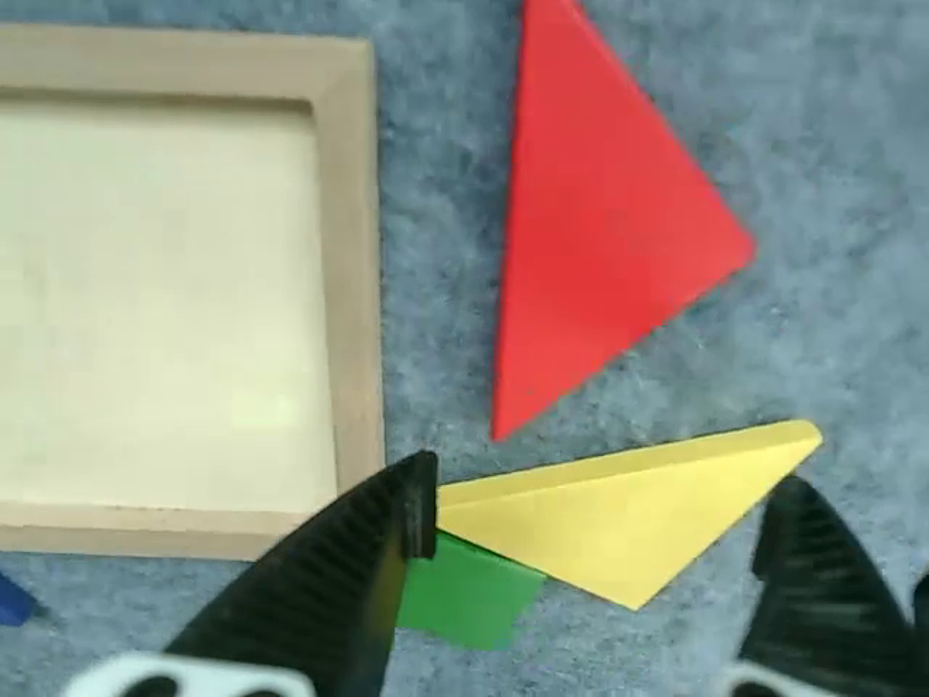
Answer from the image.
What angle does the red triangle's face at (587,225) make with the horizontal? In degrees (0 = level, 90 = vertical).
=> 1°
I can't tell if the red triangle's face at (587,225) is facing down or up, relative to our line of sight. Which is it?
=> down
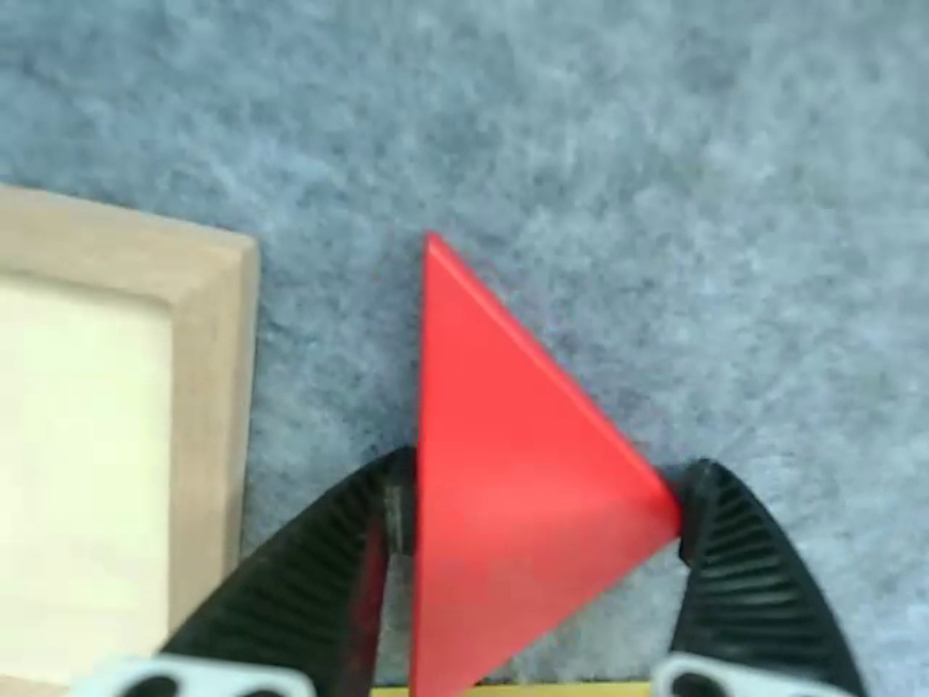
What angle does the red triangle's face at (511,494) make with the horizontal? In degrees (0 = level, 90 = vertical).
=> 6°
